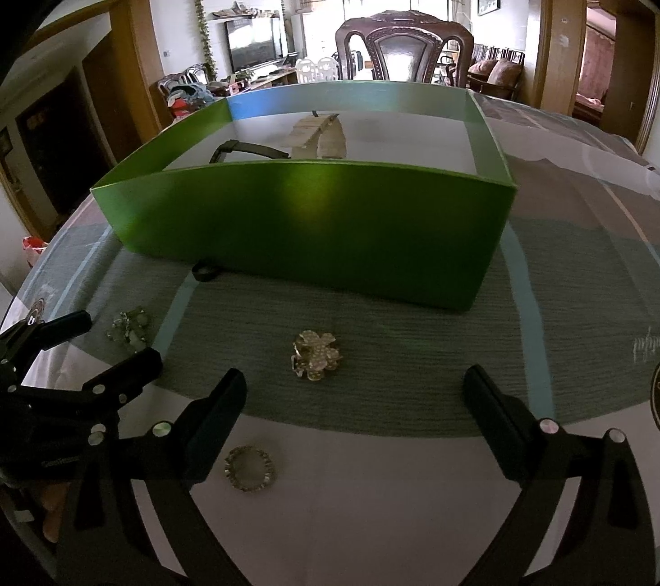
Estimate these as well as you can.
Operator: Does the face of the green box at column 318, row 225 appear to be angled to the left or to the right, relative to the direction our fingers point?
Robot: left
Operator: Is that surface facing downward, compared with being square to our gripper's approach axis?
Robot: yes
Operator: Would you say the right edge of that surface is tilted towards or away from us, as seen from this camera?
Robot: towards
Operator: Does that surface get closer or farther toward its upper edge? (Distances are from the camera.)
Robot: closer
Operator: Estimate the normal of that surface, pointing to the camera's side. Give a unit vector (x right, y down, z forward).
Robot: [-0.31, 0.78, -0.54]
